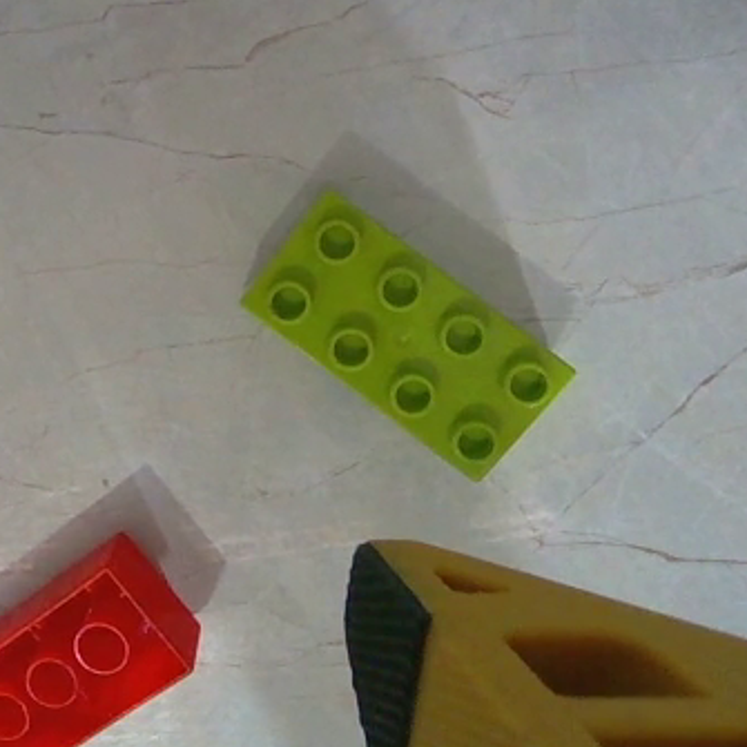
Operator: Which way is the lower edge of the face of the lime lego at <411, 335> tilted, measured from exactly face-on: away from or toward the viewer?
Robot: away from the viewer
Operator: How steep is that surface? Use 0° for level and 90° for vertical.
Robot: 1°
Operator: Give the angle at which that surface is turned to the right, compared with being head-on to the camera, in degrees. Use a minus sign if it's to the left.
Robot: 7
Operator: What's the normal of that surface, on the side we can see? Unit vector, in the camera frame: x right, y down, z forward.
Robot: (0.08, 0.27, -0.96)
